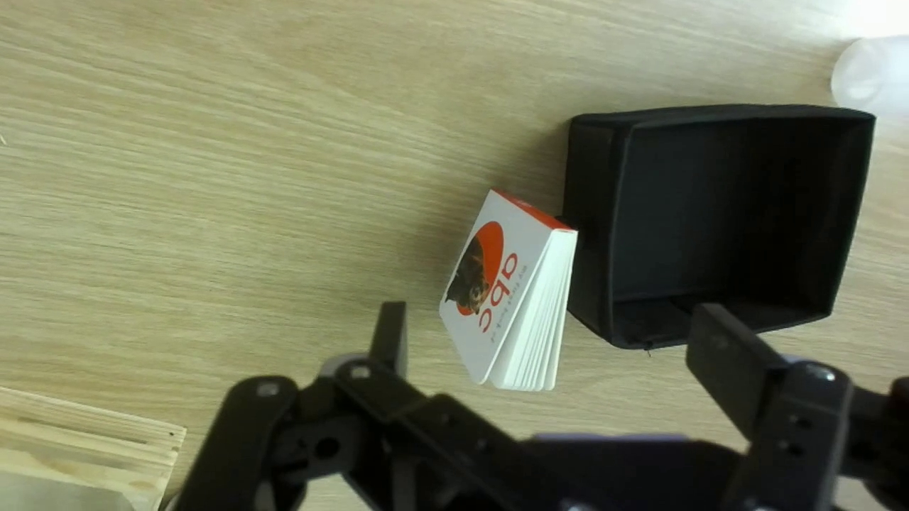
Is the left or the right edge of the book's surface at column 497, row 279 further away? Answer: The left edge.
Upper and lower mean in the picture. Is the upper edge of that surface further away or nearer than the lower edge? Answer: Further away.
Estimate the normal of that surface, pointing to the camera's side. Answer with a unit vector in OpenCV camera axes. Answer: [-0.89, -0.31, -0.33]
